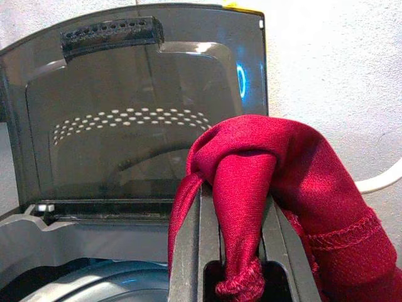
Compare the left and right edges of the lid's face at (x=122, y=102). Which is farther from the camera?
The left edge
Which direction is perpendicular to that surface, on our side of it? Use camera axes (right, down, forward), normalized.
[-0.22, 0.22, -0.95]
